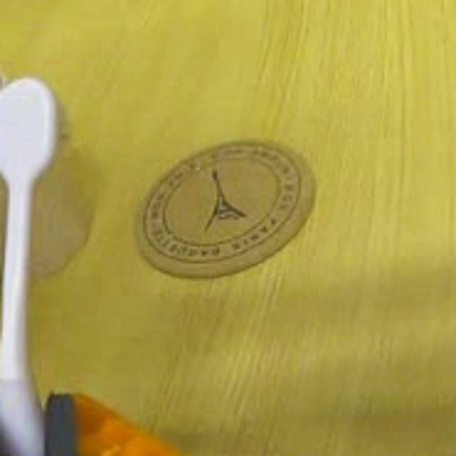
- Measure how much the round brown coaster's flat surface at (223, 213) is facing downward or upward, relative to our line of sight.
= 42° up.
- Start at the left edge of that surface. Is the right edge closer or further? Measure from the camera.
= Closer.
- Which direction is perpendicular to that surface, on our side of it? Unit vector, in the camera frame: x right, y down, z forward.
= [-0.33, -0.62, -0.72]
